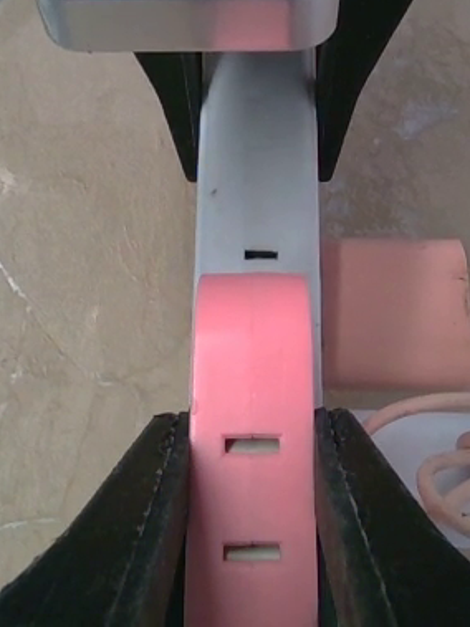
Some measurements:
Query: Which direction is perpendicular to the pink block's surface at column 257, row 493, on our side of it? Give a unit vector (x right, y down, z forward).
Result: x=-0.01, y=-0.09, z=-1.00
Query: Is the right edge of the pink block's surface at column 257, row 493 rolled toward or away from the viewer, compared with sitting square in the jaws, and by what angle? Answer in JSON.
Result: {"direction": "away", "degrees": 1}
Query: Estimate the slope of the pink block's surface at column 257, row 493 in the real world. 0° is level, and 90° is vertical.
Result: 14 degrees
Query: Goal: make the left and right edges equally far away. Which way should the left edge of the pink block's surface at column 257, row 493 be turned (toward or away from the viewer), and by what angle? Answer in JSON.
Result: {"turn": "away", "degrees": 1}
